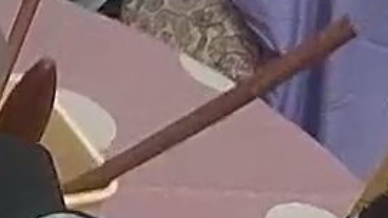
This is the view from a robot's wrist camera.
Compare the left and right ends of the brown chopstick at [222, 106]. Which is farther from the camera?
left
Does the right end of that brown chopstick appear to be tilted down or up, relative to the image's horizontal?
up
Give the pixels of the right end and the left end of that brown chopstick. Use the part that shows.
[353, 24] and [87, 181]
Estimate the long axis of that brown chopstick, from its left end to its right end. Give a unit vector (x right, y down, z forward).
x=0.82, y=-0.47, z=-0.34
